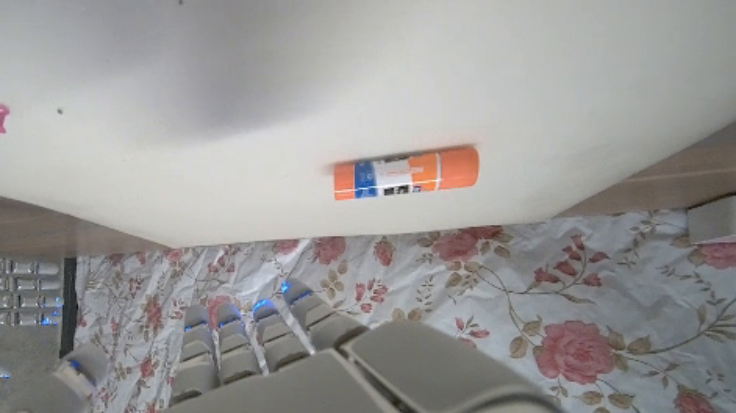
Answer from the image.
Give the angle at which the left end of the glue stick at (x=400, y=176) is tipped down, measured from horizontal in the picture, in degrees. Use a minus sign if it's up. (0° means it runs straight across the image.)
7

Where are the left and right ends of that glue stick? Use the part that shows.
(x=334, y=184) and (x=477, y=166)

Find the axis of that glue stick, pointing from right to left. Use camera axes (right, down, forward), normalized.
(-1.00, 0.06, -0.02)

